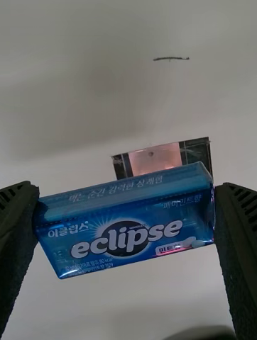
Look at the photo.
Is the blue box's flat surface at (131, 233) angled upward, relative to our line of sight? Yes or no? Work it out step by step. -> Normal (right, down, forward): x=0.07, y=0.41, z=-0.91
Result: No.
